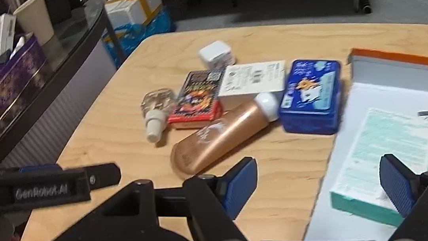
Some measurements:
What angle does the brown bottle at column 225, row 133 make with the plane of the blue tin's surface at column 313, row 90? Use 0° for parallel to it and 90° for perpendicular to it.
8 degrees
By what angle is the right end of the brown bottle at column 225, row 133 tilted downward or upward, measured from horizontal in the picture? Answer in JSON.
{"direction": "up", "degrees": 33}
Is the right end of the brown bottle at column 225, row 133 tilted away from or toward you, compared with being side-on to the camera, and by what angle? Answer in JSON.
{"direction": "toward", "degrees": 4}
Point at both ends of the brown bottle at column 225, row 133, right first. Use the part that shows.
column 277, row 100 and column 173, row 167
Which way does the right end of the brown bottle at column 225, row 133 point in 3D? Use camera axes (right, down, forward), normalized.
[0.84, -0.54, -0.07]
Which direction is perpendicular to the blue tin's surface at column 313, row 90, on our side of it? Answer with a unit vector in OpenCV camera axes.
[-0.32, -0.66, -0.68]
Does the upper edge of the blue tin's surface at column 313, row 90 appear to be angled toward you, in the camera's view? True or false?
false
